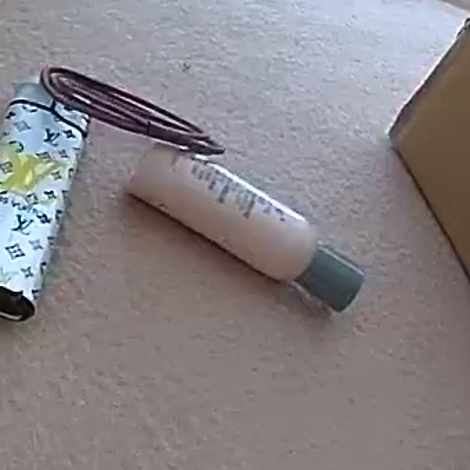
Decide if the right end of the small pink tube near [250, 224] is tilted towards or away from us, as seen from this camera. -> away
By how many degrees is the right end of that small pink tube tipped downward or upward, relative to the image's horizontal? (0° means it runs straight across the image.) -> 33 degrees down
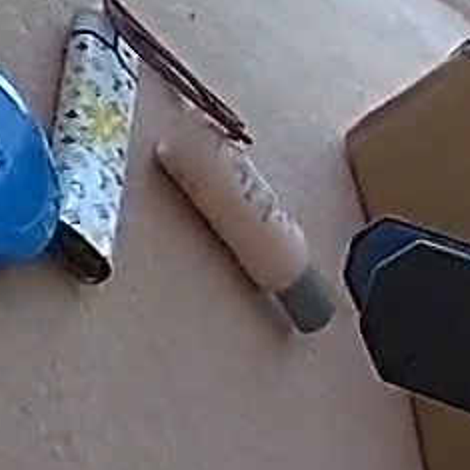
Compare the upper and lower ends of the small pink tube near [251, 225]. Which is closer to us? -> upper
